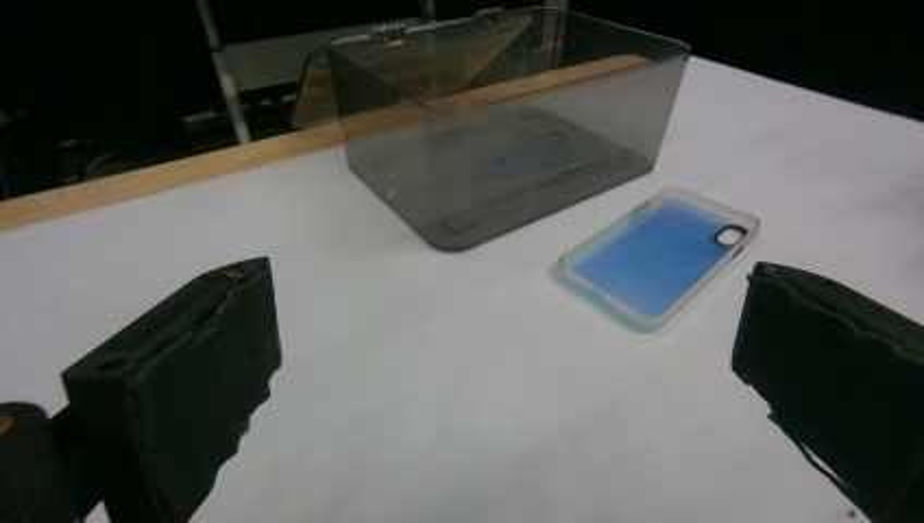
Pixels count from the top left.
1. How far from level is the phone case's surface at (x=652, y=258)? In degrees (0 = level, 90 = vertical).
0 degrees
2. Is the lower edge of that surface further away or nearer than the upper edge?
nearer
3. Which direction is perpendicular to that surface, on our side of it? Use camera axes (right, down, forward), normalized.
x=0.01, y=-0.77, z=-0.64
